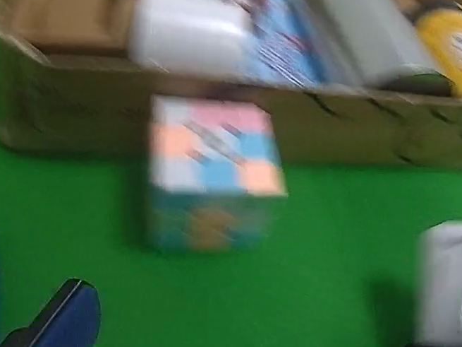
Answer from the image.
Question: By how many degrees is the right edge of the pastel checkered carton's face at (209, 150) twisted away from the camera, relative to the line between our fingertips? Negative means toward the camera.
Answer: 15

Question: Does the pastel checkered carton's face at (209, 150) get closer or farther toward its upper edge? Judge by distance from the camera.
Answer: farther

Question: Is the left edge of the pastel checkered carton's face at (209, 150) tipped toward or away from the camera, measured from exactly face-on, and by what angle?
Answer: 12 degrees toward the camera

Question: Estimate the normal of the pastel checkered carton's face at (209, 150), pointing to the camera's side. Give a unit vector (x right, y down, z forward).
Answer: [0.20, -0.59, -0.78]

